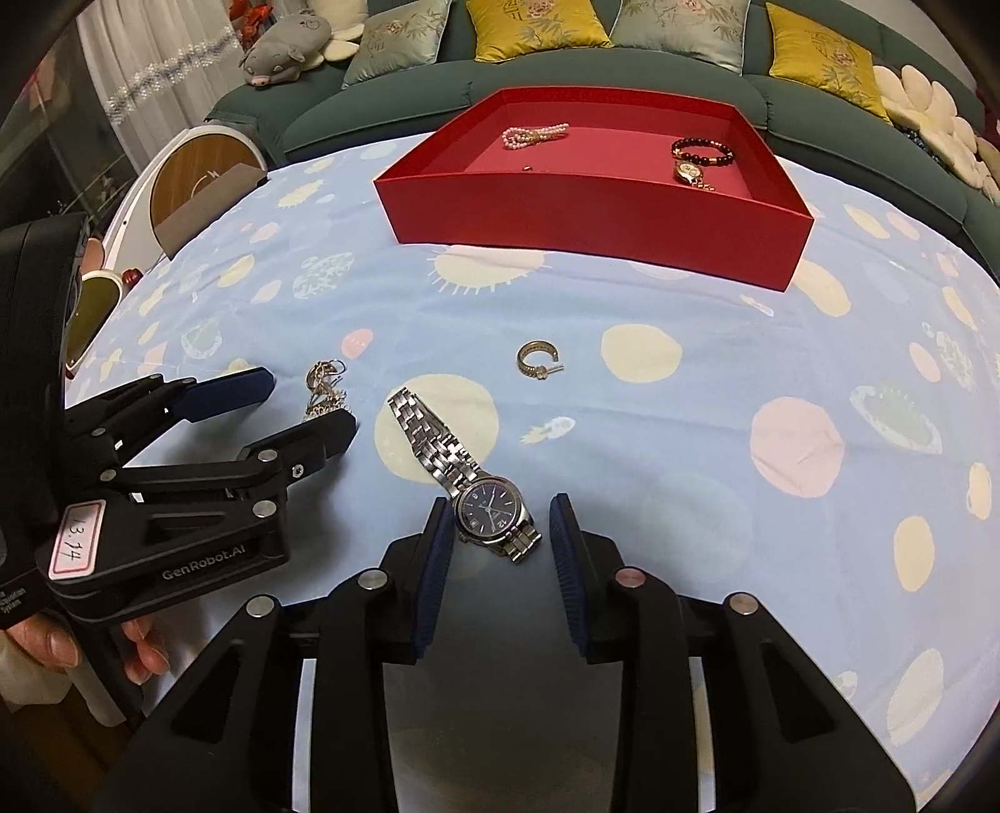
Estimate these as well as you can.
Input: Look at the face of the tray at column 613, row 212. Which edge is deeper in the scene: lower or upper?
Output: Lower.
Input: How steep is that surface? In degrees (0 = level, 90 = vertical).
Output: 90 degrees.
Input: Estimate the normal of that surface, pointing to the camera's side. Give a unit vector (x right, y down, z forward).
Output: [-0.32, 0.84, -0.45]
